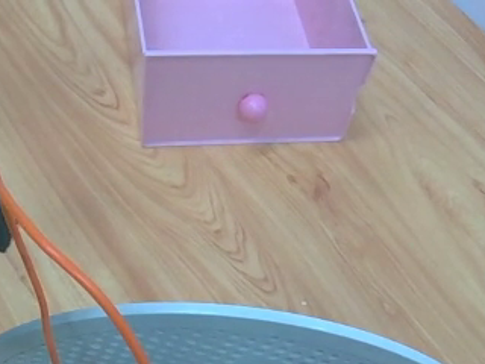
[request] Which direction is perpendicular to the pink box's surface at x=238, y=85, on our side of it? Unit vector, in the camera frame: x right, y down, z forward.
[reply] [0.16, 0.76, -0.63]
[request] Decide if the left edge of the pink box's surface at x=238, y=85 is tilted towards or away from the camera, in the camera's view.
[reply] towards
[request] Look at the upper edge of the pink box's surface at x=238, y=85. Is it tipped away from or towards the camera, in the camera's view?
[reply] towards
